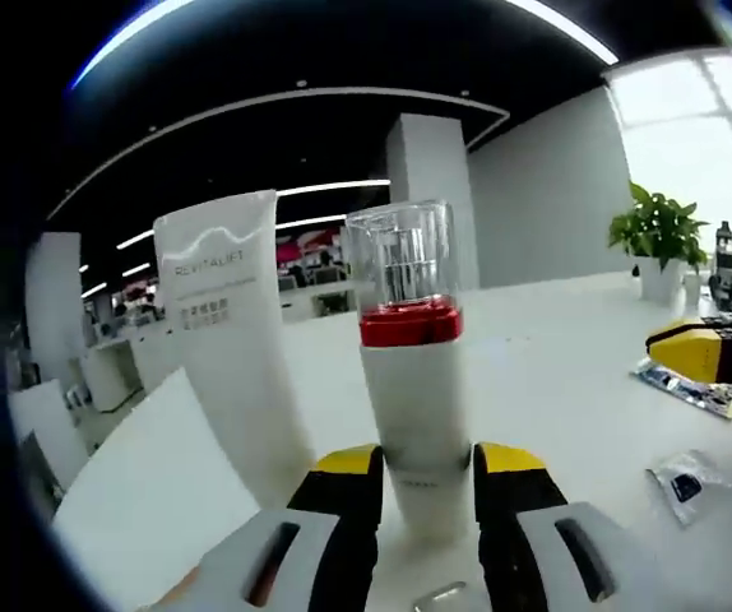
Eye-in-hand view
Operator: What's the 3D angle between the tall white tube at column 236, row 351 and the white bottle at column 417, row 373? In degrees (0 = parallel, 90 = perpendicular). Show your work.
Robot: Ends: upper column 228, row 192; lower column 286, row 503
Axis, lower to upper (right, down, forward): x=-0.09, y=-0.99, z=-0.09
Other ends: upper column 399, row 203; lower column 438, row 541
Other axis, lower to upper: x=-0.13, y=-0.99, z=-0.11
Result: 3 degrees
